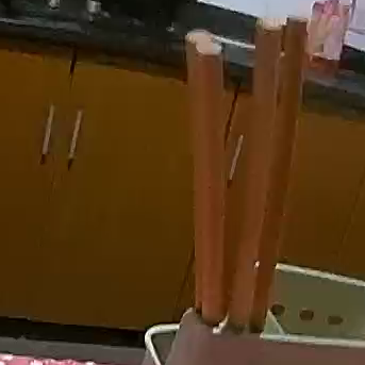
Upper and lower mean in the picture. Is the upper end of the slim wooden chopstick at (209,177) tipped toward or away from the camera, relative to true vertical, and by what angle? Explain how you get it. Ends: upper (202,31); lower (210,325)
Axis, lower to upper (right, down, forward): (-0.04, -0.80, -0.60)
Up: (0.27, -0.92, -0.27)
Result: Toward the camera by 23°.
